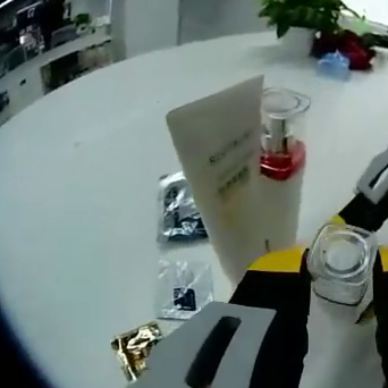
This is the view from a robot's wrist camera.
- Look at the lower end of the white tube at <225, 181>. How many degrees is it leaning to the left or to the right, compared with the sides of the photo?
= right by 9 degrees
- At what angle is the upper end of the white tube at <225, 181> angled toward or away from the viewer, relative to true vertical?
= away by 4 degrees
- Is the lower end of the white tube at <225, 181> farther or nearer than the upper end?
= farther
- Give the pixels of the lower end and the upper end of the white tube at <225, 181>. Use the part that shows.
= <249, 282> and <216, 78>
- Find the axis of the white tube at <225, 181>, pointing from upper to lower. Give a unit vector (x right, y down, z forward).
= [0.21, 0.74, 0.64]
